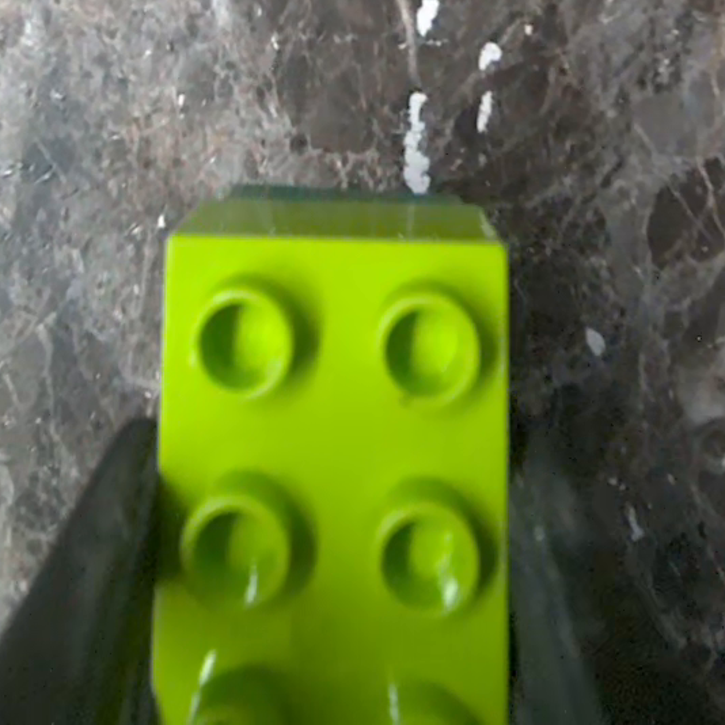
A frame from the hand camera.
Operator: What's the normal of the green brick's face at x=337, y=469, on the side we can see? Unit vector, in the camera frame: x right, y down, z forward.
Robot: (0.02, 0.25, -0.97)
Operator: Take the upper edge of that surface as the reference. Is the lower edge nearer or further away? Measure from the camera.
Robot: further away
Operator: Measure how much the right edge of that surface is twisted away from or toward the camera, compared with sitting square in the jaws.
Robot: 1° toward the camera
